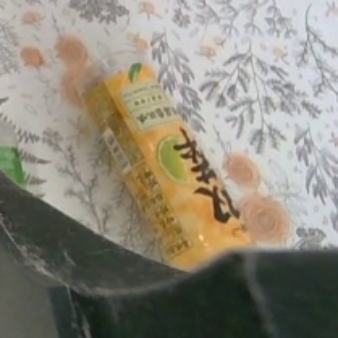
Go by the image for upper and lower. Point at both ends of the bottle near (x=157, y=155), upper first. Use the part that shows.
(x=104, y=60) and (x=215, y=259)

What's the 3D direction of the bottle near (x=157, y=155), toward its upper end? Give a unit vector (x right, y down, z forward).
x=-0.44, y=-0.88, z=0.20

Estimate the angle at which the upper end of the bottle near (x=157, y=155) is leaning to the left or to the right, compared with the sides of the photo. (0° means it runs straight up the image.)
29° left

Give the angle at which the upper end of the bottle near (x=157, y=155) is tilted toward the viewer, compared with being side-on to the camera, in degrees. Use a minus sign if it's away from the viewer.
-13

